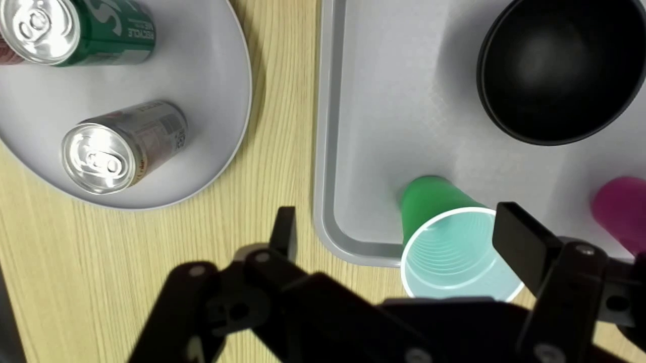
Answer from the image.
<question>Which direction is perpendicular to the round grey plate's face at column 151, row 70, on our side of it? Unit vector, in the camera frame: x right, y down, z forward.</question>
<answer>[-0.04, 0.30, -0.95]</answer>
